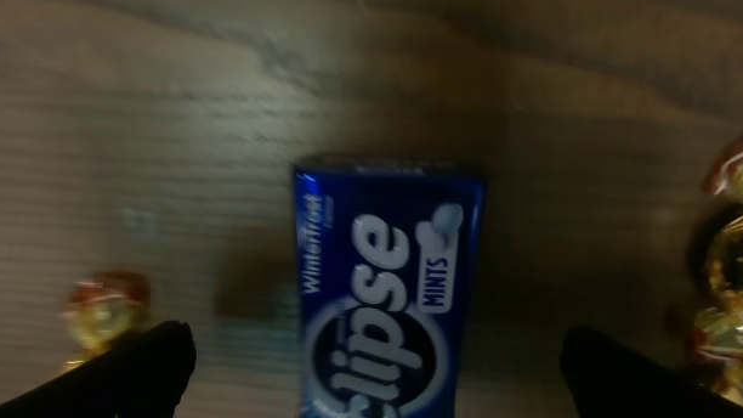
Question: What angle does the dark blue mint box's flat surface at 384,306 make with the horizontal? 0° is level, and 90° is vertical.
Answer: 3°

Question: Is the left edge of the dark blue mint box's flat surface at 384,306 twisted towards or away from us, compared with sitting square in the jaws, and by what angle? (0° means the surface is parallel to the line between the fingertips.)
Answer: 3° away

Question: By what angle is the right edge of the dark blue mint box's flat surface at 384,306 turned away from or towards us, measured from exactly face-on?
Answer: 4° towards

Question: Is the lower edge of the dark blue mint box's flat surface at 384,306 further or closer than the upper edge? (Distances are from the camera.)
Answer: further

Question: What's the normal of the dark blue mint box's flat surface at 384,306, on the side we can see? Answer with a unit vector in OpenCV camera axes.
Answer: (-0.10, 0.24, -0.97)

